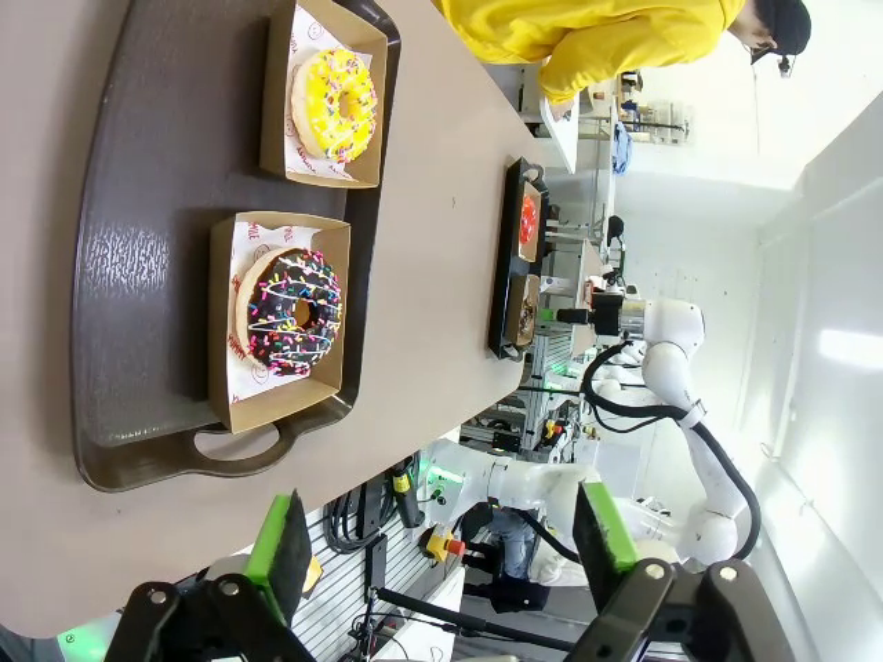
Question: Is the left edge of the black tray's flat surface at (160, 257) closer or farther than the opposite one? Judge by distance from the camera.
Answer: closer

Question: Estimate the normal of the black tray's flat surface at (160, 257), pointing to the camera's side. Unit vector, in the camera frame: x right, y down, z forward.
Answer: x=0.91, y=0.13, z=-0.40

